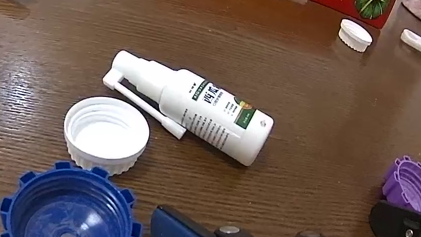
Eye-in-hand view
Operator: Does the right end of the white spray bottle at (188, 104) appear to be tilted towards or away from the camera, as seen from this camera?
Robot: towards the camera
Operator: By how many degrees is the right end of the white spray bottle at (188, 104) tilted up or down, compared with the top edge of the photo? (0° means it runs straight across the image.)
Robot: down by 27 deg
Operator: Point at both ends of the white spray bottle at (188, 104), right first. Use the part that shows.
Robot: (264, 144) and (109, 65)
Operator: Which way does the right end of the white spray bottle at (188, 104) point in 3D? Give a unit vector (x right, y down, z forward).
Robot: [0.87, 0.44, -0.22]
